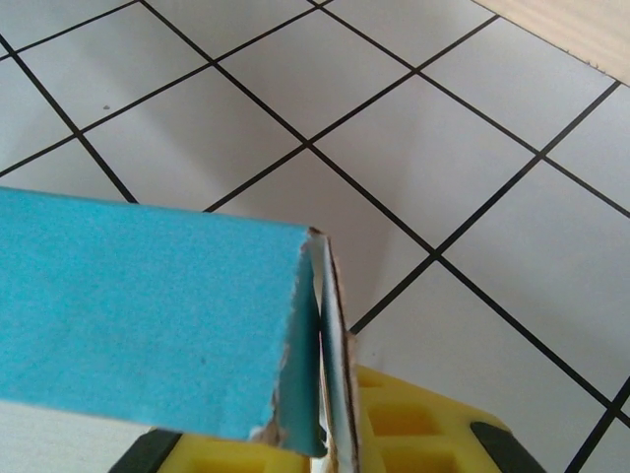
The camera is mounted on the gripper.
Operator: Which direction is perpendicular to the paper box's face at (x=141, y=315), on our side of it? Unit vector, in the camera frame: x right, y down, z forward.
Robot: (-0.07, -0.52, -0.85)
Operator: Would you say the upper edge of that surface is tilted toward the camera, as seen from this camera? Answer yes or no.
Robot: No.
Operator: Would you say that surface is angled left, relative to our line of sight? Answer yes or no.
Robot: Yes.
